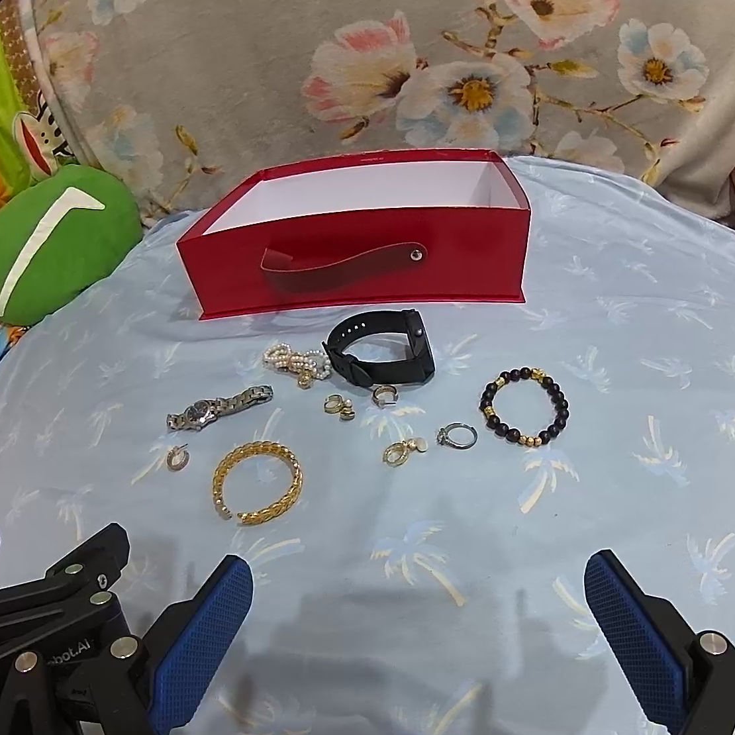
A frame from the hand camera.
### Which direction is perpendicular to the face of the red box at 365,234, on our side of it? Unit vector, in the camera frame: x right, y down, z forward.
x=-0.11, y=0.68, z=-0.73

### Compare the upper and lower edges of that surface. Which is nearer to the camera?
Upper.

